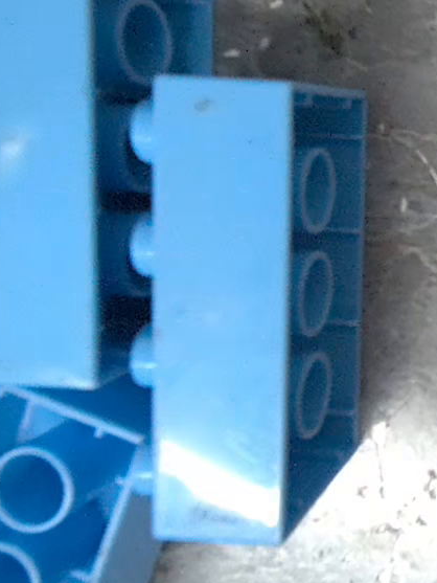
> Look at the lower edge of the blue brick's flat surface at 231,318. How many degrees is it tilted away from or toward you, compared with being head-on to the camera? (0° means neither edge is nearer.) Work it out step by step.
Normal (right, down, forward): (-0.44, 0.21, -0.87)
Result: away by 15 degrees
